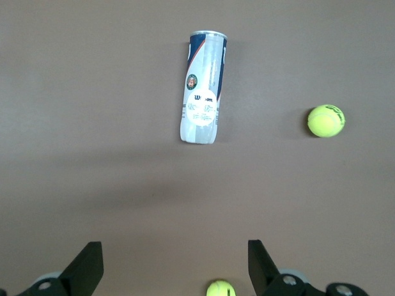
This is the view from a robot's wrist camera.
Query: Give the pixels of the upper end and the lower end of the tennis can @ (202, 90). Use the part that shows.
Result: (209, 30) and (195, 143)
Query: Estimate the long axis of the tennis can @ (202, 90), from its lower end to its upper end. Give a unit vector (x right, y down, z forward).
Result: [0.12, -0.98, -0.17]
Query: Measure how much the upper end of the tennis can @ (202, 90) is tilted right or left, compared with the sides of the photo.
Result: 7 degrees right.
